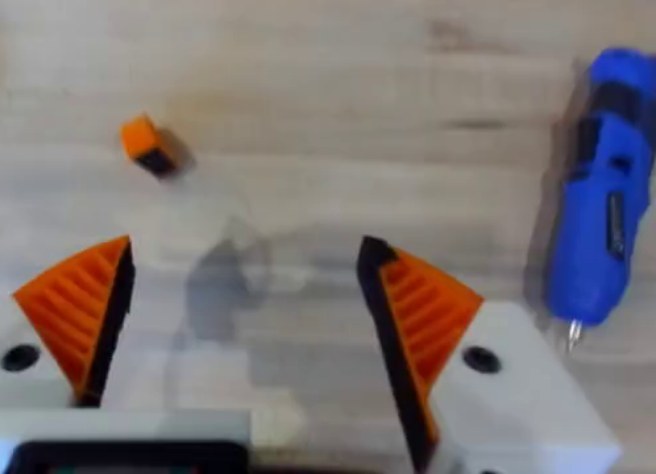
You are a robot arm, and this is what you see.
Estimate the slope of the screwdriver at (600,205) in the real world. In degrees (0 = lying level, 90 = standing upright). 3 deg
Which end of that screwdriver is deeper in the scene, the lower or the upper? Upper
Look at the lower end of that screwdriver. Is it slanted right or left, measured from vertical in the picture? Left
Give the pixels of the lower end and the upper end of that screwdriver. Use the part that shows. (575,351) and (627,47)
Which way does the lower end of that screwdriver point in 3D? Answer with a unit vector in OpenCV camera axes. [-0.21, 0.97, -0.12]
